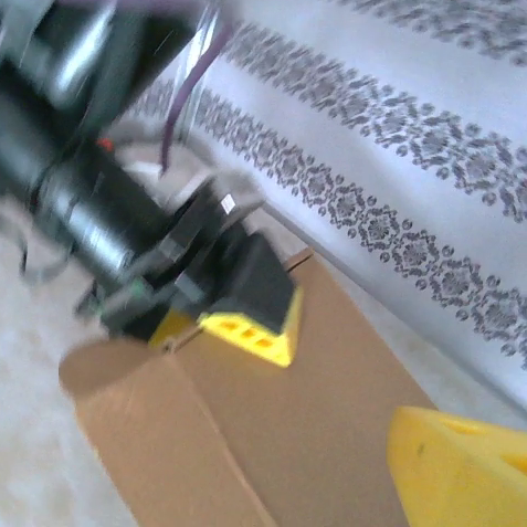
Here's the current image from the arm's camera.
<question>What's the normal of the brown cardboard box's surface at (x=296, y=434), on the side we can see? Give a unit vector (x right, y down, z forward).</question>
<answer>[0.58, -0.55, -0.60]</answer>
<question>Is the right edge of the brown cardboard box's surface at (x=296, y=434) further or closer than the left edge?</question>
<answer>Further</answer>
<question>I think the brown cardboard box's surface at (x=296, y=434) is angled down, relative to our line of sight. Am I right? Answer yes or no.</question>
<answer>No</answer>
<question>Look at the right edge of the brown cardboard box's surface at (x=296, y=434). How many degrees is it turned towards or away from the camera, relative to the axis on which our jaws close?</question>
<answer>26° away</answer>
